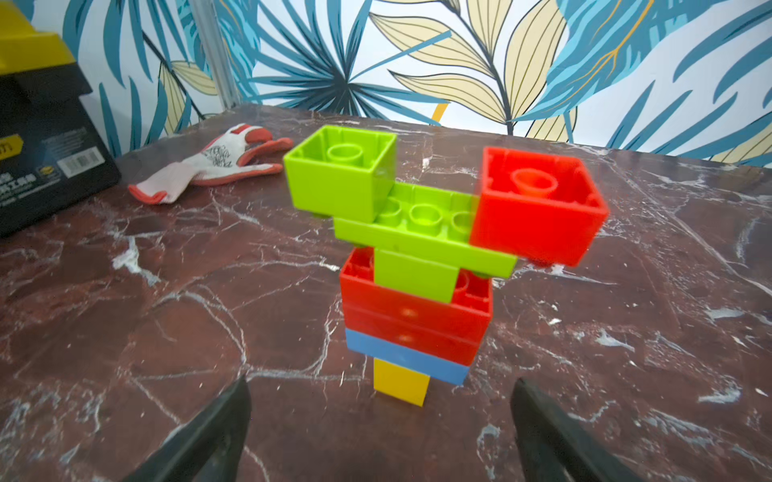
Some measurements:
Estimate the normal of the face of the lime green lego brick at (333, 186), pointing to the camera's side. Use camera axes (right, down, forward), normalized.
(-0.24, 0.61, -0.75)
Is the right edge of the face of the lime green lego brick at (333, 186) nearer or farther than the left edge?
nearer
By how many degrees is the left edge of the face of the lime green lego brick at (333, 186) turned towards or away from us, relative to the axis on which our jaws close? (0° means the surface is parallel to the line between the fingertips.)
14 degrees away
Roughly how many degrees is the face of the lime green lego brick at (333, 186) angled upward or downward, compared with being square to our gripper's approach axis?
12 degrees down
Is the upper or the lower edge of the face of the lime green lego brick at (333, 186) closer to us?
upper
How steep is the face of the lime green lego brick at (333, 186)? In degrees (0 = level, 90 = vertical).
89 degrees
